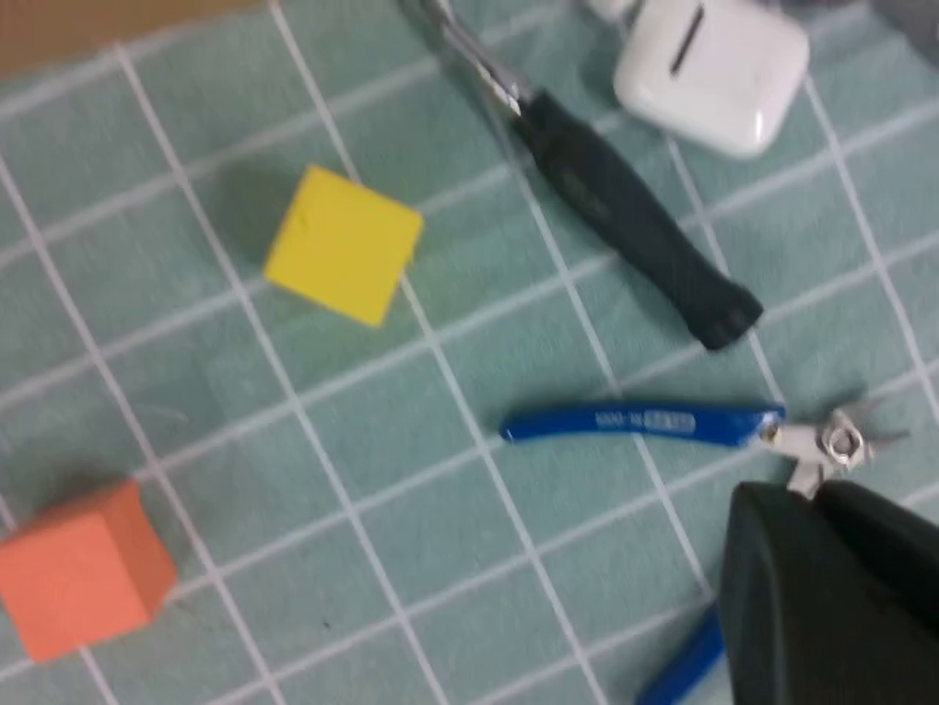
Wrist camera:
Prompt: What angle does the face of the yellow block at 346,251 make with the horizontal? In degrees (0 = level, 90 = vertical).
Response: 3°.

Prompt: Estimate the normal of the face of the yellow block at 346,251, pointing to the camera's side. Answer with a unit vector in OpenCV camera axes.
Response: x=0.10, y=0.05, z=-0.99

